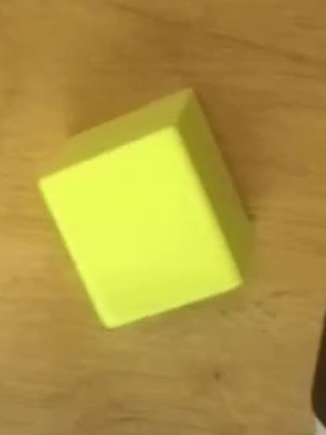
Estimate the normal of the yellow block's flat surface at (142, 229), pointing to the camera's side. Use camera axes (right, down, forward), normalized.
x=0.04, y=0.30, z=-0.95

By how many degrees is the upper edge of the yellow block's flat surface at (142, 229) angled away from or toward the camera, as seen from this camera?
Toward by 18 degrees.

